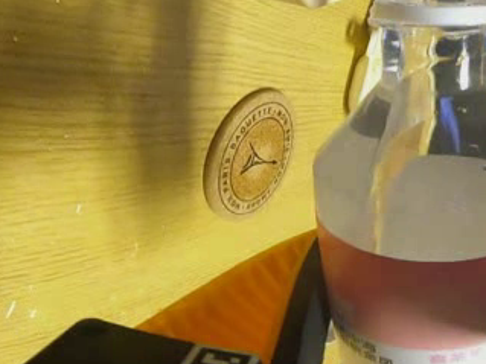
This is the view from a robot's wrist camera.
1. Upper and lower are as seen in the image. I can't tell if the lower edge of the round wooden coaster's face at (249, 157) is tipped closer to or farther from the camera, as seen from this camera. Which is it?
farther
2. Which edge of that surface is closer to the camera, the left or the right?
left
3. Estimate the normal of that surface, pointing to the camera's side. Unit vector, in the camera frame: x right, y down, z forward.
(0.81, 0.29, -0.51)
